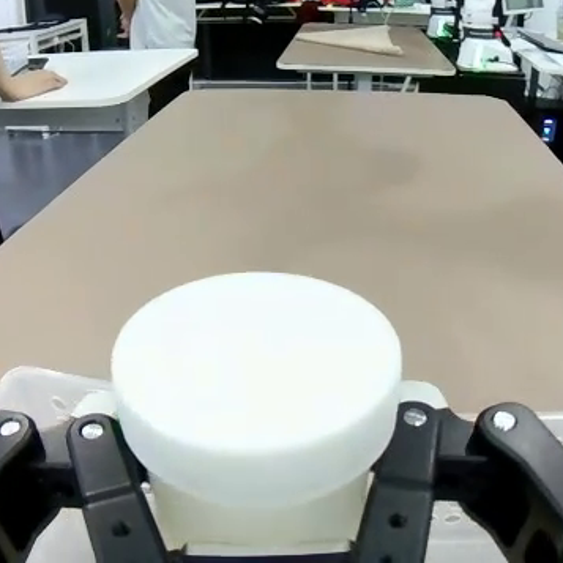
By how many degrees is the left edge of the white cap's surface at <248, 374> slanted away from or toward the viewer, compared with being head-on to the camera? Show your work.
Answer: Normal (right, down, forward): [-0.03, -0.85, -0.52]
Result: 5 degrees away from the viewer.
